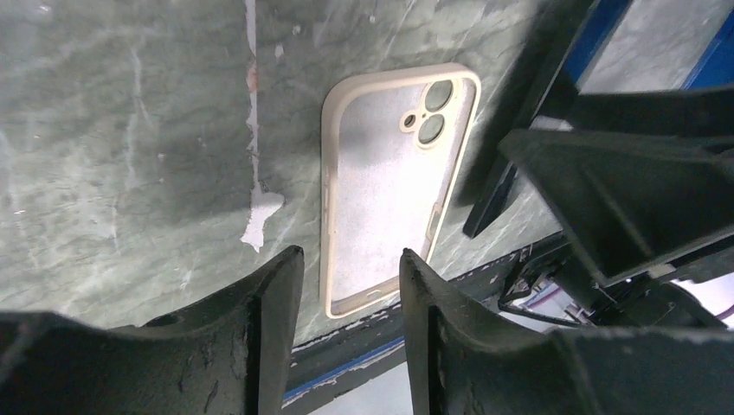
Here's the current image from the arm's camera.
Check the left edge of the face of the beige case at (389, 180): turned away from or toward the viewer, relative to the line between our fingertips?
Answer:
Toward
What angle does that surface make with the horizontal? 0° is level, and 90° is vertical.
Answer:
1°
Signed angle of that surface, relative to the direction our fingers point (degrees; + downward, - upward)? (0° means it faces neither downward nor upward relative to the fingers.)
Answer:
-6
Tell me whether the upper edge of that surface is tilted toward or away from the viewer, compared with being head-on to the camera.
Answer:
Toward
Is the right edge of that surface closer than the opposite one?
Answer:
No
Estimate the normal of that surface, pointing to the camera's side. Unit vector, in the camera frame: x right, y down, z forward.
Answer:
x=0.53, y=0.60, z=-0.60
